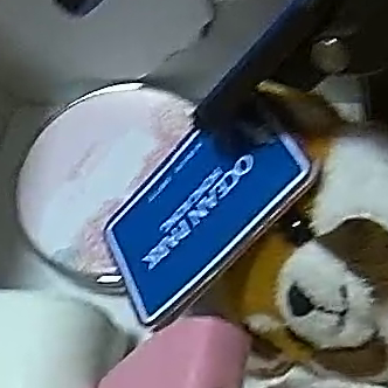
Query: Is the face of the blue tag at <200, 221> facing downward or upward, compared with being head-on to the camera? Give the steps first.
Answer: Normal (right, down, forward): [-0.67, -0.30, -0.68]
Result: up
